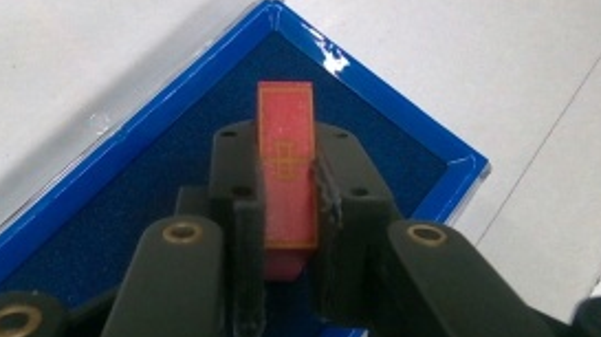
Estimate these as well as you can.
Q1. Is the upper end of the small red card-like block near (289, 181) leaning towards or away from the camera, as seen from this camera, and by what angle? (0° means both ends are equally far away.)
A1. away from the camera by 17 deg

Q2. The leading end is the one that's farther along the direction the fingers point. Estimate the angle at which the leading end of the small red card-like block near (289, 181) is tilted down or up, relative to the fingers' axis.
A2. up by 59 deg

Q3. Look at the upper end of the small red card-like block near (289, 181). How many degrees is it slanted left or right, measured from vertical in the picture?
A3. left by 4 deg

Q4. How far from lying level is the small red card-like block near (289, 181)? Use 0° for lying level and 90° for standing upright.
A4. 5 deg

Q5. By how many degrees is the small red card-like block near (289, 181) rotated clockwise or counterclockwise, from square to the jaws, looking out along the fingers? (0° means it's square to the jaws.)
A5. counterclockwise by 3 deg

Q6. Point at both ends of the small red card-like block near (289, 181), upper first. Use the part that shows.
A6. (283, 81) and (296, 280)

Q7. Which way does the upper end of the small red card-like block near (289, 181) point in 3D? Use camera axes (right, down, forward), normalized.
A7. [-0.07, -0.95, 0.31]

